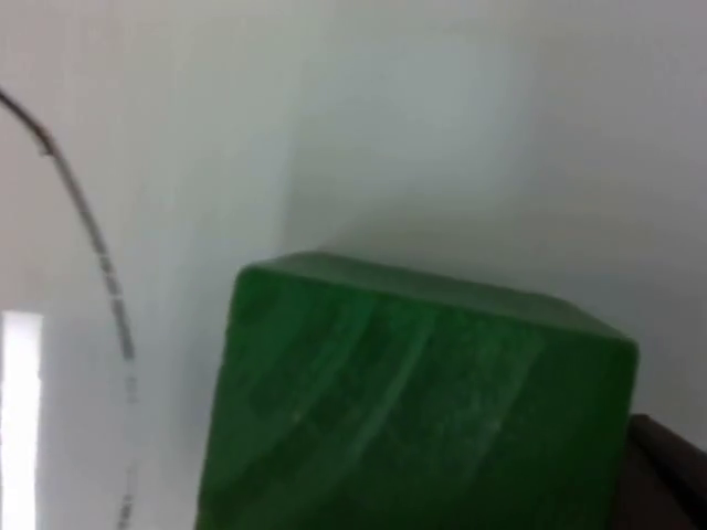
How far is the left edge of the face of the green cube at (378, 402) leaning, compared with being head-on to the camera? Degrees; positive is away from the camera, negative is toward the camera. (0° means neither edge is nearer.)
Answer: 9
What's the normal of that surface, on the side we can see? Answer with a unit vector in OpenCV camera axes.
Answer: (-0.18, -0.05, -0.98)
